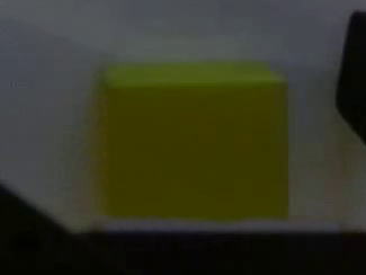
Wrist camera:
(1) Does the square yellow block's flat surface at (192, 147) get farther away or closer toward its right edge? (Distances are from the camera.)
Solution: farther away
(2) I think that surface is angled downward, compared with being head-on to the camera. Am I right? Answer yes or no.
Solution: yes
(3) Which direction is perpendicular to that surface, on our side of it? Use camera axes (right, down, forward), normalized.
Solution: x=0.15, y=0.28, z=-0.95
